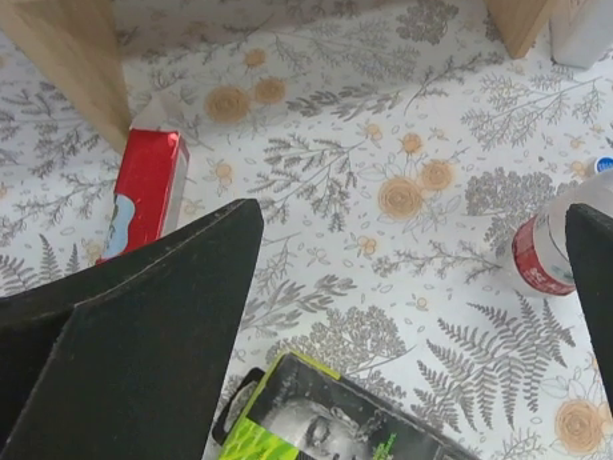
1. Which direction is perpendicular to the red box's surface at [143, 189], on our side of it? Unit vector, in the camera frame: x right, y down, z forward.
[0.01, -0.23, -0.97]
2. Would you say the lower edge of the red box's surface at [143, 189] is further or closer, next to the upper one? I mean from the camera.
closer
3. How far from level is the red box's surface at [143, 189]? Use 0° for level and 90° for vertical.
3 degrees
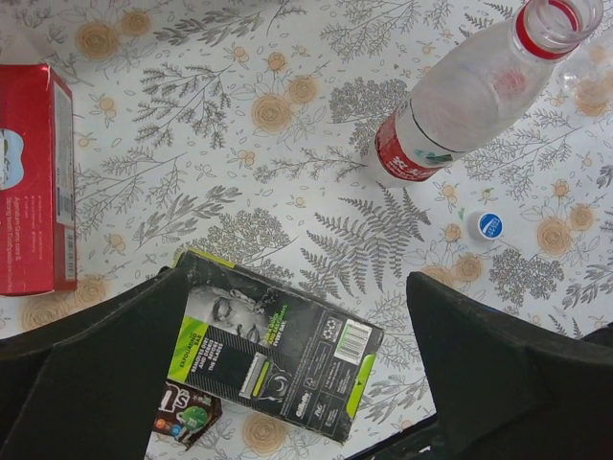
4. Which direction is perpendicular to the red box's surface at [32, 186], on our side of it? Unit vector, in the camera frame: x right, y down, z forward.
[0.19, -0.10, -0.98]
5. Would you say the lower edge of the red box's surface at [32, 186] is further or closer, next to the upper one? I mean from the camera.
closer
